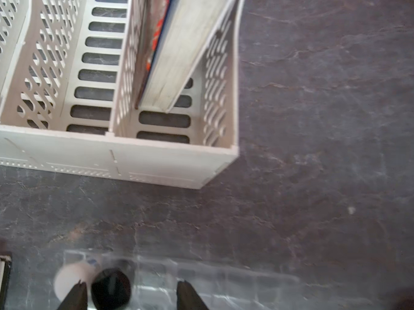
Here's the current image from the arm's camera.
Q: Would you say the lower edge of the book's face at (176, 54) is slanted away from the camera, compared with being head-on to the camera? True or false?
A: True
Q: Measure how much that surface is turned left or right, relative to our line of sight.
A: 1° left
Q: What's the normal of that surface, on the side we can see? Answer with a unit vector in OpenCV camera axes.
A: [0.00, 0.93, -0.38]
